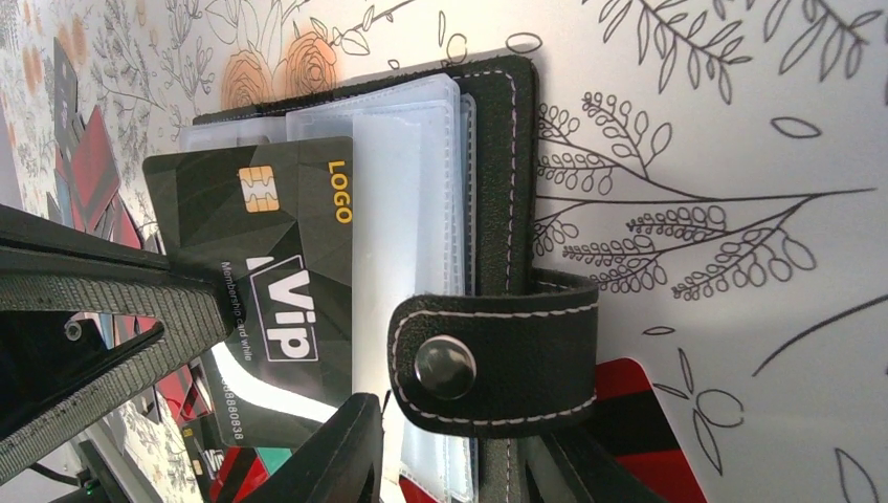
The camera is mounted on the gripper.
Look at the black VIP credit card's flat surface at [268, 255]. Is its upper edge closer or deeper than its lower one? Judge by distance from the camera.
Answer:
Closer.
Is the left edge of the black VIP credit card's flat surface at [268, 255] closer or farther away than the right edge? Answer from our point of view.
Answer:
Farther away.
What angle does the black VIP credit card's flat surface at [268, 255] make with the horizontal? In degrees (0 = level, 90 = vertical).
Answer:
32 deg.
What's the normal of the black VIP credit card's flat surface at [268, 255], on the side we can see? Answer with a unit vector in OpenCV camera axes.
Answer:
[-0.16, 0.29, -0.94]
